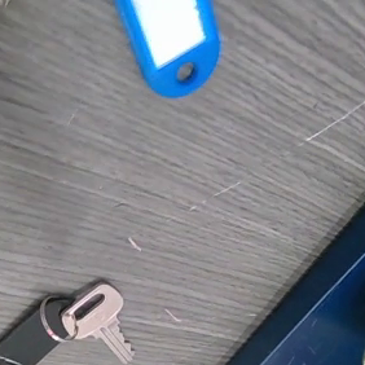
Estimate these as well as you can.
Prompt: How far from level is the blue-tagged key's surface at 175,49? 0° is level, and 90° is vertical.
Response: 4°

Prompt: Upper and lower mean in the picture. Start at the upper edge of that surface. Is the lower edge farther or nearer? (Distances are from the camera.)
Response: Farther

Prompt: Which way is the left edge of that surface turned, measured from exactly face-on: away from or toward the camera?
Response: Toward

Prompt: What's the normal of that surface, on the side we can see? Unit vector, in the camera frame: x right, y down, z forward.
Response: (0.39, 0.55, -0.74)

